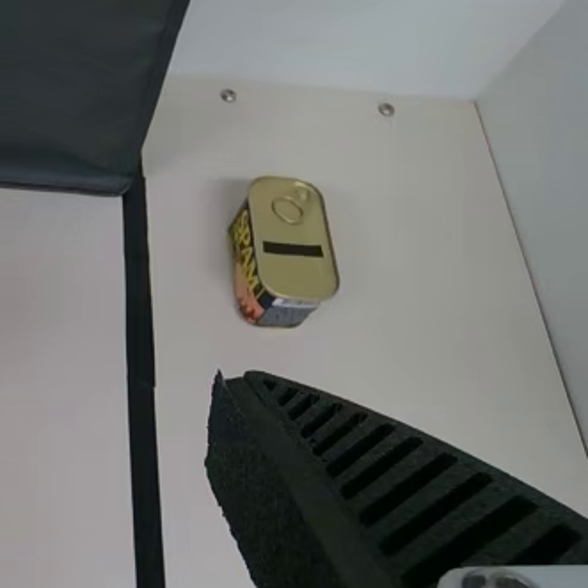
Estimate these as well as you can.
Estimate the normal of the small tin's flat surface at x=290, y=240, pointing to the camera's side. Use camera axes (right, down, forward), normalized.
(0.36, -0.50, -0.79)

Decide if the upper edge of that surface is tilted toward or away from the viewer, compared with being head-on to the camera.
away

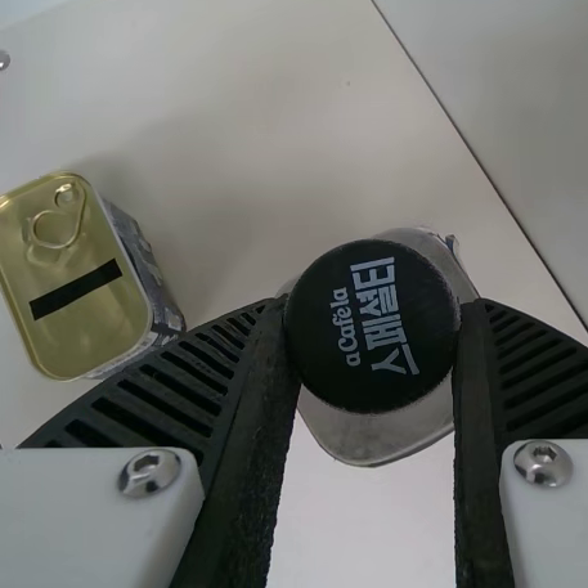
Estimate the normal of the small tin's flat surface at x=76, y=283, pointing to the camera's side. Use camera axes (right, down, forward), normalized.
(-0.24, -0.20, -0.95)

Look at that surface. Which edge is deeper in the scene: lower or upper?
upper

